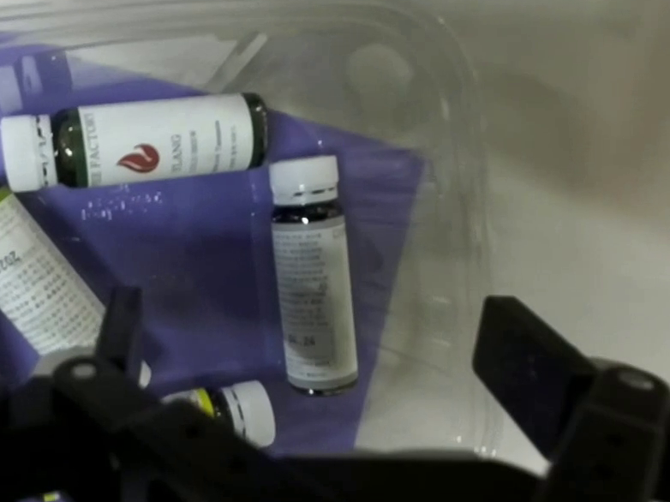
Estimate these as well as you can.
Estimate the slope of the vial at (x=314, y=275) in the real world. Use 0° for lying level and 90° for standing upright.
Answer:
6 deg
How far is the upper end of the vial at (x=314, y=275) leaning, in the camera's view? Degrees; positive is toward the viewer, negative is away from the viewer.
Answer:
8
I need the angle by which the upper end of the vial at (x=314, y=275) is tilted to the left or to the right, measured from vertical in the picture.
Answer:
6 deg left
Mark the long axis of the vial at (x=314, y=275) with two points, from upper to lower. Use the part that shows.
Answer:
(x=301, y=158) and (x=327, y=394)
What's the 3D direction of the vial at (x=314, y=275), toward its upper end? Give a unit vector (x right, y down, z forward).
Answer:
(-0.10, -0.99, -0.10)
